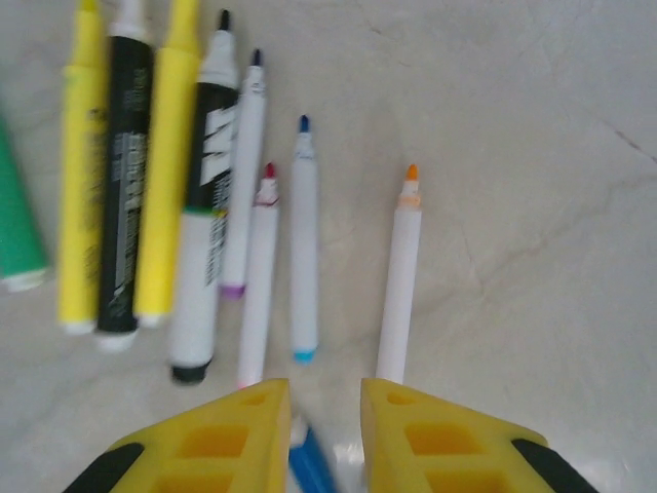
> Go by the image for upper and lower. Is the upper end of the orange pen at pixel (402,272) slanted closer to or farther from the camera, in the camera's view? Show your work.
Ends: upper (415,164); lower (388,381)
Axis, lower to upper (right, down, forward): x=0.09, y=-0.98, z=-0.18
Result: Closer.
